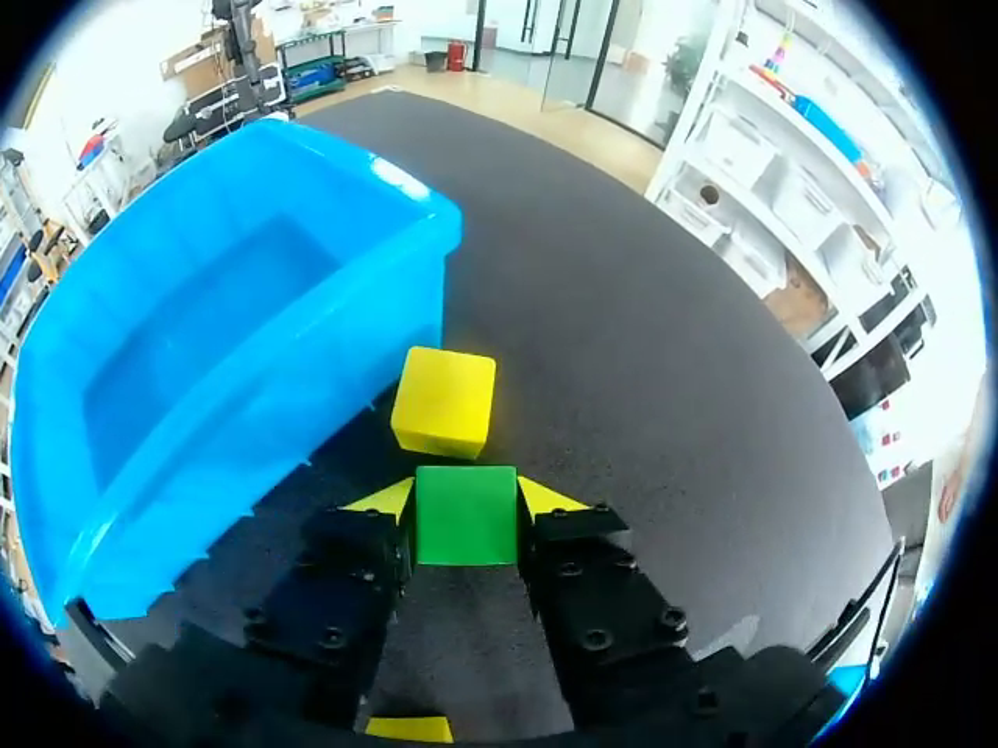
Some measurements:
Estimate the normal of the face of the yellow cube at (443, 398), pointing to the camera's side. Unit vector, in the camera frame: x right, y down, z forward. [0.17, -0.30, -0.94]
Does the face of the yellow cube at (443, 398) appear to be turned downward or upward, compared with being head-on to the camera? Upward.
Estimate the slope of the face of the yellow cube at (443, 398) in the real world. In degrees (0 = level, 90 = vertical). 8 degrees.
